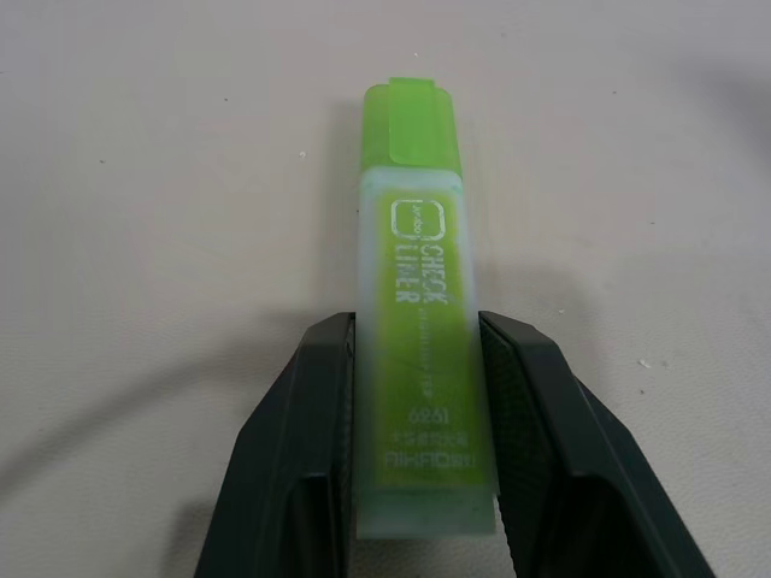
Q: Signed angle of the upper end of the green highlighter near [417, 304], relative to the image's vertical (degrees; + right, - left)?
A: -2
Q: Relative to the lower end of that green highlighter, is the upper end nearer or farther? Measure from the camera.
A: Farther
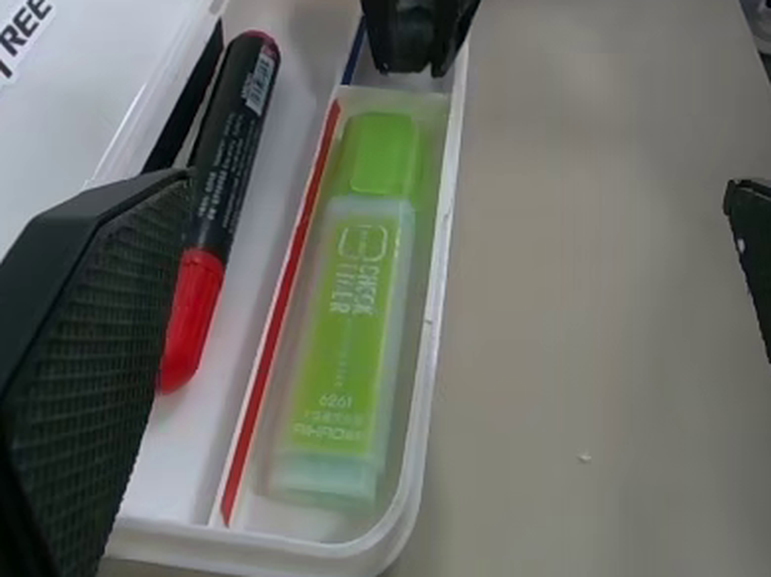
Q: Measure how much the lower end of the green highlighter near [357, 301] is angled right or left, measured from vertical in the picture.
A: Left by 9 deg
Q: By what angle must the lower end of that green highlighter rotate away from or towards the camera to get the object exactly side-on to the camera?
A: Turn it away from the camera by 34 deg
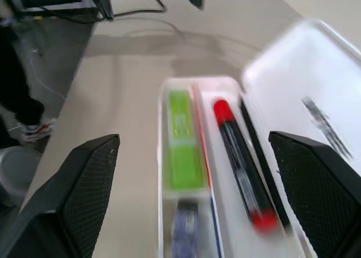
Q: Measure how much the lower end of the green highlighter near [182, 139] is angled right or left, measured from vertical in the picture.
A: Right by 7 deg
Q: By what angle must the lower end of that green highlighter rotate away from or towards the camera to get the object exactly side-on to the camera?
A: Turn it away from the camera by 39 deg
